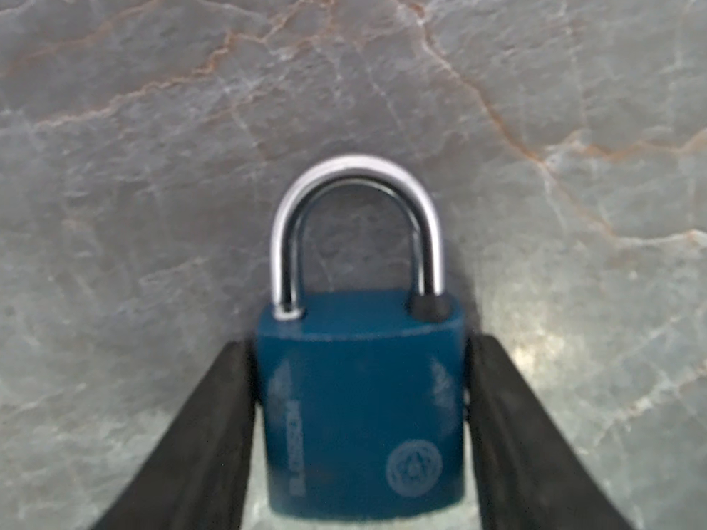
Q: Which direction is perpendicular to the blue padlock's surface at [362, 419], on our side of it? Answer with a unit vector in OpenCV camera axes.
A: x=0.02, y=0.39, z=-0.92
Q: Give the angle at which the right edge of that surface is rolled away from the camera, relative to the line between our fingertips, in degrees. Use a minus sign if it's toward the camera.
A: 0
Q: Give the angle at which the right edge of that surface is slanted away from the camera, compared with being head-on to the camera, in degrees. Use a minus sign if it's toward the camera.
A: 2
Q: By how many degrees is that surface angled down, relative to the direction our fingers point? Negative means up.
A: -22
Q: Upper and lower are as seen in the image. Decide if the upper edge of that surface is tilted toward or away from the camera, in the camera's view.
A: Toward.
